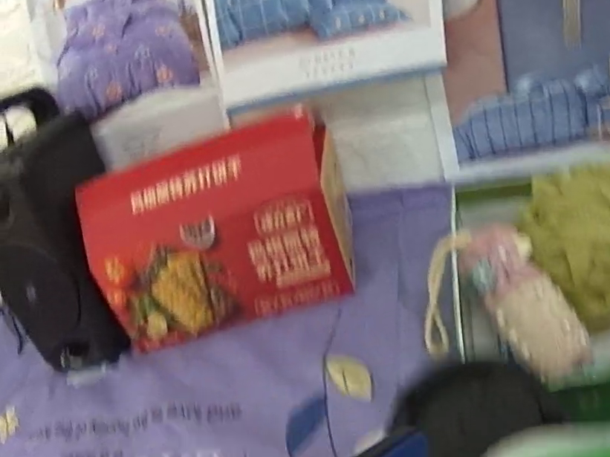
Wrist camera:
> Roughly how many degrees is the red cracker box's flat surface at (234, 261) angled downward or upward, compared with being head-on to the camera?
35 deg down
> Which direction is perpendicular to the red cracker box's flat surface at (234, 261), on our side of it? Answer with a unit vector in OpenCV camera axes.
[-0.06, 0.51, -0.86]
